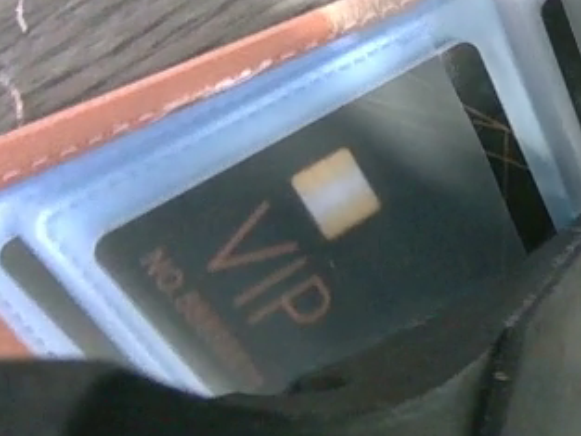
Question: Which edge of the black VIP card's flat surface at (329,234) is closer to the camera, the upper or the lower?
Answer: Upper.

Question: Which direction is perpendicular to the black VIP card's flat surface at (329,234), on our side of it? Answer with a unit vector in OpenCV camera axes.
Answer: (0.23, 0.33, -0.92)

